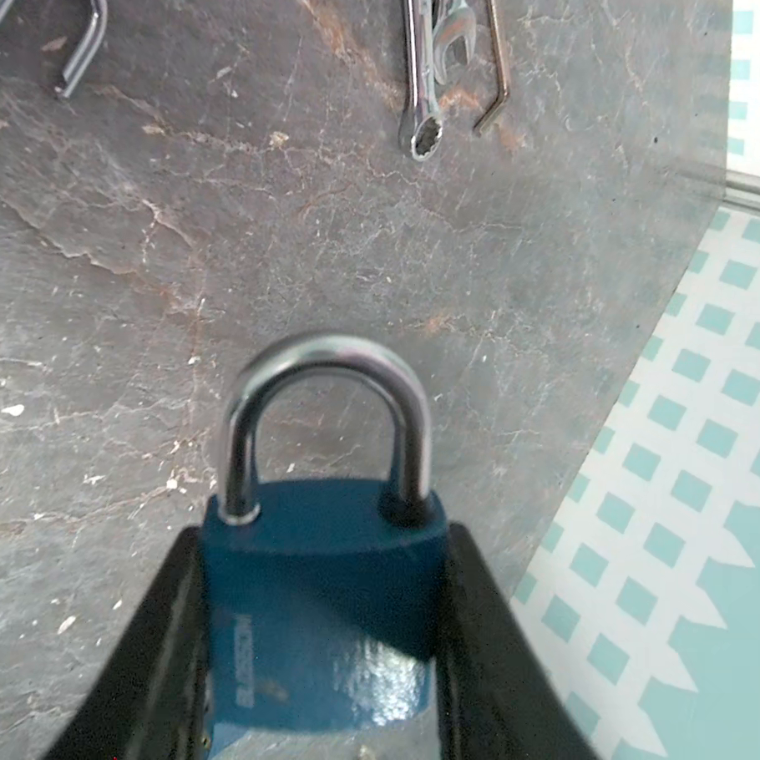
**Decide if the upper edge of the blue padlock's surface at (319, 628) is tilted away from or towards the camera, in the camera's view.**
Towards the camera

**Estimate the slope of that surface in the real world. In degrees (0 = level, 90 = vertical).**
42 degrees

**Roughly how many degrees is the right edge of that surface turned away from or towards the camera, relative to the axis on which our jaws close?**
1 degree towards the camera

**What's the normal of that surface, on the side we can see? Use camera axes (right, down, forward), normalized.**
[0.11, 0.45, -0.89]

